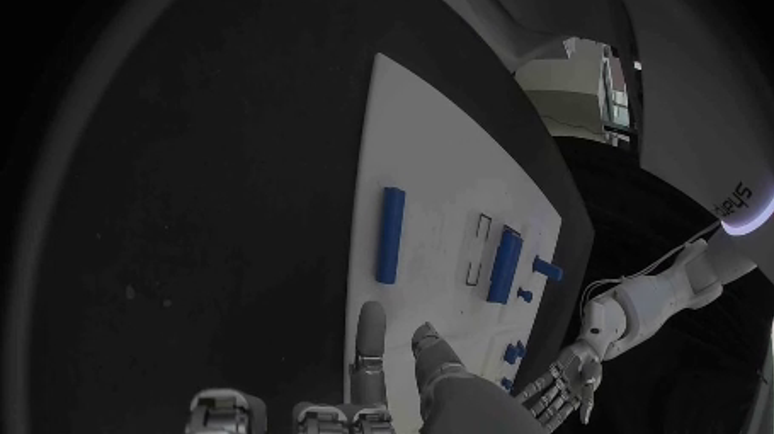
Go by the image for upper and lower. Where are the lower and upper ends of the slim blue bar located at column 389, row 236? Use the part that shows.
column 385, row 283 and column 395, row 187

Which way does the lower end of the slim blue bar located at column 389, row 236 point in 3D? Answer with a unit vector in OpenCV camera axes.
x=-0.12, y=0.99, z=0.01

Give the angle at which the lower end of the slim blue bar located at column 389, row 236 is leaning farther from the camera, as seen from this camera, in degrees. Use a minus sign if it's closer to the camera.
4

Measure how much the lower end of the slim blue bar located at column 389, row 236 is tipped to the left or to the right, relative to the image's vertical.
left by 6°

